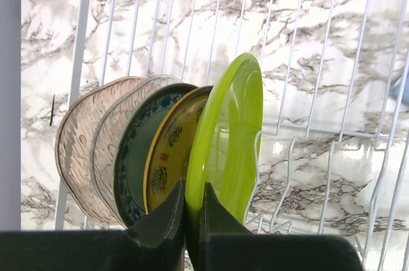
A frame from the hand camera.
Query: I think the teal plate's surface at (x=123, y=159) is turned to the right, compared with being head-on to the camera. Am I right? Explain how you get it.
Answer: Normal (right, down, forward): x=0.68, y=0.06, z=-0.73
Result: yep
